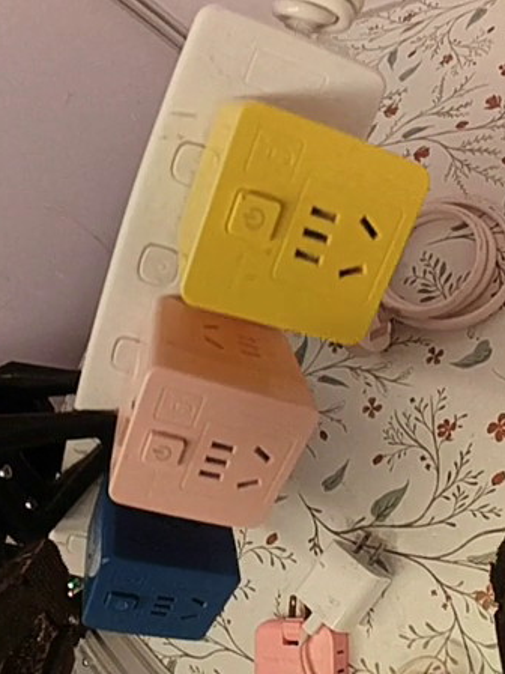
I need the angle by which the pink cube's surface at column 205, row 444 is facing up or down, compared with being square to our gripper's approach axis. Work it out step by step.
Normal (right, down, forward): [0.13, 0.41, -0.90]
Fingers: [0.03, -0.47, 0.88]
Result: 3° up

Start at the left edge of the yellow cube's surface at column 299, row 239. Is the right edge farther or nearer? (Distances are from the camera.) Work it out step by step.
Normal (right, down, forward): [0.12, 0.43, -0.89]
Result: Farther

